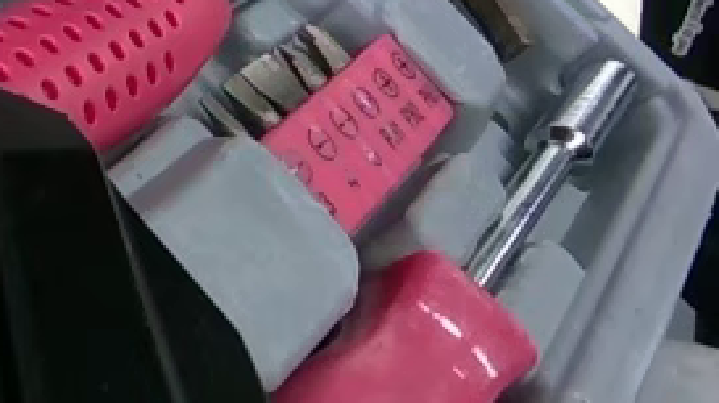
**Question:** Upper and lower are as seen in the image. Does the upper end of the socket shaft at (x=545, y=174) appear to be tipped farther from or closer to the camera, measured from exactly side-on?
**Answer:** Farther from the camera

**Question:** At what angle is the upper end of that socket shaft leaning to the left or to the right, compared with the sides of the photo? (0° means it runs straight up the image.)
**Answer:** 34 degrees to the right

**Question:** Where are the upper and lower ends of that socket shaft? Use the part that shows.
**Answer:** (x=619, y=63) and (x=474, y=281)

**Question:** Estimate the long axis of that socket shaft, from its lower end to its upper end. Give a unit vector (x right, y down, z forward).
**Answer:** [0.42, -0.52, 0.75]

